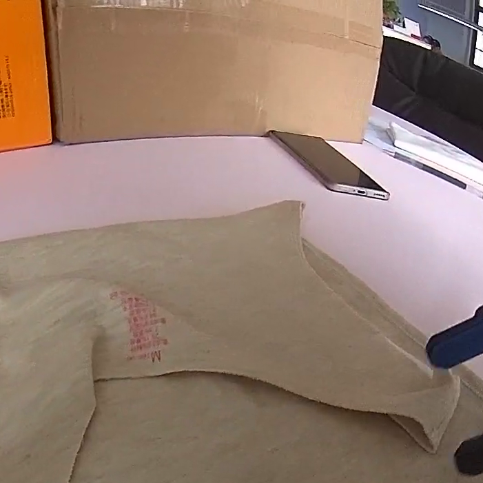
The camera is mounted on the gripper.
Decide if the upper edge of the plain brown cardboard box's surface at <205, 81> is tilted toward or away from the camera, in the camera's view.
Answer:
toward
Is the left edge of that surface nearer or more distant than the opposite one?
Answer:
nearer
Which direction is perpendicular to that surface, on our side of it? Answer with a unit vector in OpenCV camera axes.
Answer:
[0.53, 0.49, -0.69]
